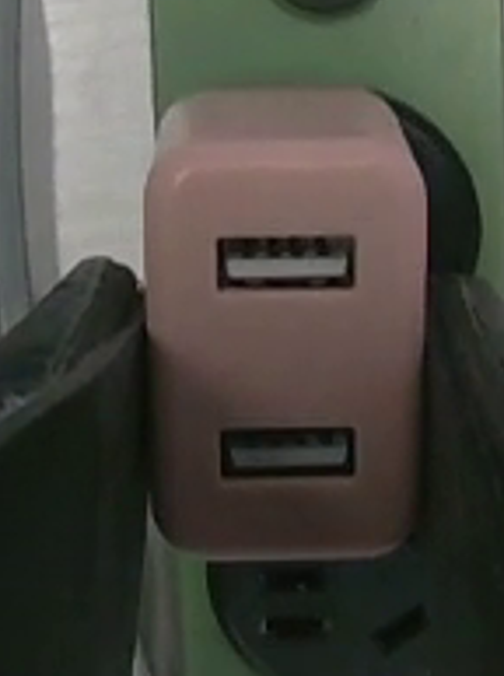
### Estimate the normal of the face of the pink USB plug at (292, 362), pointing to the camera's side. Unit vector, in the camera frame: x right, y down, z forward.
x=0.00, y=0.27, z=-0.96

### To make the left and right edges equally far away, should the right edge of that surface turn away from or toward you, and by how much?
turn it toward me by 2°

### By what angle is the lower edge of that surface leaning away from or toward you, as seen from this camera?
away by 16°

